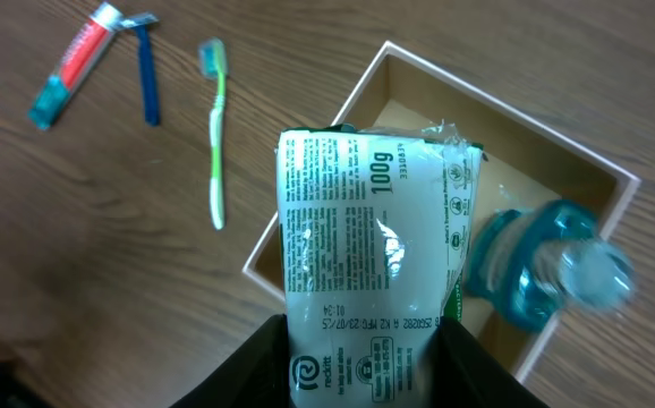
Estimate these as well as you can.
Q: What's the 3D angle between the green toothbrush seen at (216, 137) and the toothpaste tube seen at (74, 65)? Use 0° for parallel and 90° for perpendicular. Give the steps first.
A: Ends: upper (217, 38); lower (216, 229)
Axis, lower to upper (right, down, forward): x=-0.03, y=-0.99, z=0.10
Other ends: upper (114, 8); lower (33, 125)
Other axis, lower to upper: x=0.59, y=-0.80, z=-0.10
Result: 39°
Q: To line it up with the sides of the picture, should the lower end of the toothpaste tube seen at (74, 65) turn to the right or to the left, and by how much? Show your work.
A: Ends: lower (33, 125); upper (114, 8)
Result: turn it to the right by 35°
